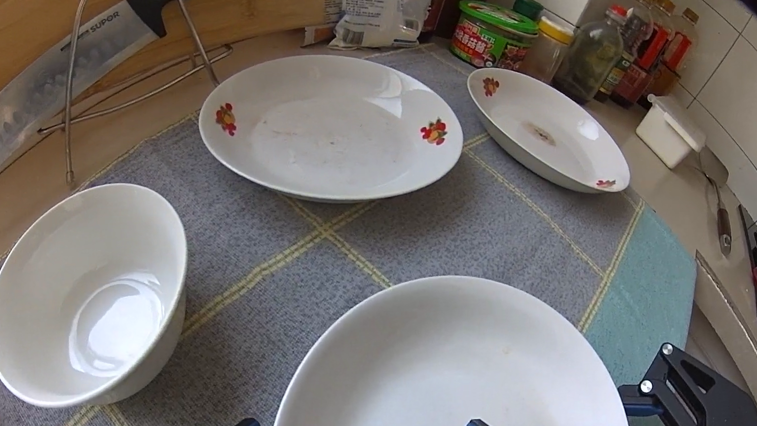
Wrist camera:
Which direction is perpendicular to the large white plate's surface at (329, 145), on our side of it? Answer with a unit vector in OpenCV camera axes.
(0.20, -0.65, -0.73)
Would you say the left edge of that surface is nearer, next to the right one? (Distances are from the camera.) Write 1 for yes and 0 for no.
1
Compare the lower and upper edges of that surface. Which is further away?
Upper.
